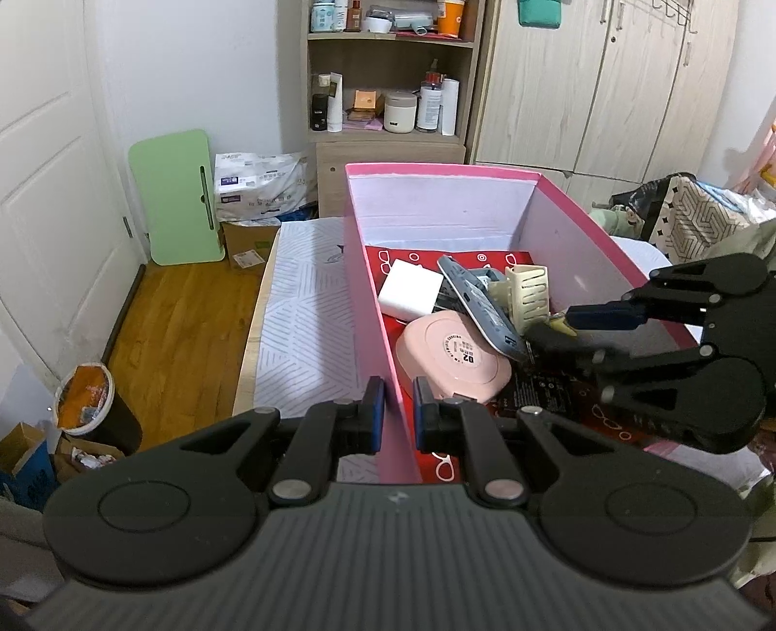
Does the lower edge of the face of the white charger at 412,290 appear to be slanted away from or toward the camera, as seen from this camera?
toward
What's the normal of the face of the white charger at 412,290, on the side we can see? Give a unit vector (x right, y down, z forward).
x=0.12, y=-0.53, z=-0.84
